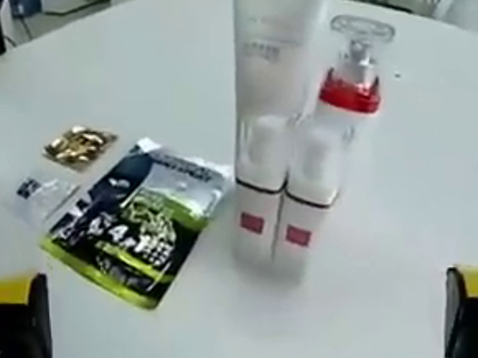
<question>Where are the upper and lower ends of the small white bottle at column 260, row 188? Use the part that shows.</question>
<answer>column 269, row 115 and column 250, row 261</answer>
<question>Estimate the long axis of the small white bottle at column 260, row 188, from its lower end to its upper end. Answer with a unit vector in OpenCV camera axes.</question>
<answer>[0.07, -0.81, -0.58]</answer>
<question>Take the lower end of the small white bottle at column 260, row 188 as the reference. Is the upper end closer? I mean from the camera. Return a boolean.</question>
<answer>True</answer>
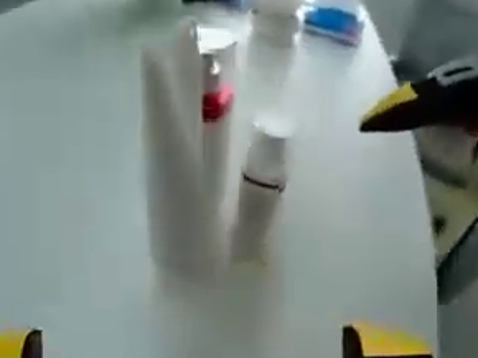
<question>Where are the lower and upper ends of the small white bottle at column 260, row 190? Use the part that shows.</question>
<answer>column 242, row 263 and column 275, row 117</answer>
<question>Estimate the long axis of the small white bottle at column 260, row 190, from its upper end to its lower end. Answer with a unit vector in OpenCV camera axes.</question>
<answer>[-0.14, 0.79, 0.60]</answer>
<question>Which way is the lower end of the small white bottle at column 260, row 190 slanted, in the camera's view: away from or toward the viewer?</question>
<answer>Away.</answer>
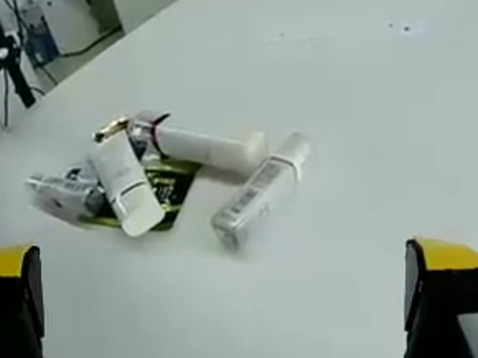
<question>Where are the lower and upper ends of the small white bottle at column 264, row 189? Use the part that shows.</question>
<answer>column 220, row 239 and column 307, row 137</answer>
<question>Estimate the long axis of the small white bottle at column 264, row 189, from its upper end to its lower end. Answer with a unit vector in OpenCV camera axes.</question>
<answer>[-0.60, 0.64, -0.49]</answer>
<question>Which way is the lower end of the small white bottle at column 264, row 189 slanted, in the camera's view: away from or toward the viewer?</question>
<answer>Toward.</answer>
